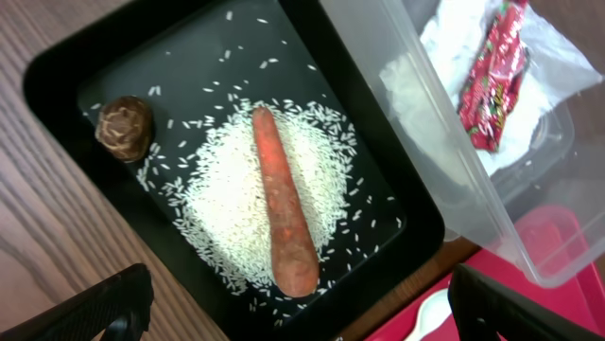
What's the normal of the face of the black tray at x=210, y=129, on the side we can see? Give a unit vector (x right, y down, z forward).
[0.23, 0.11, -0.97]
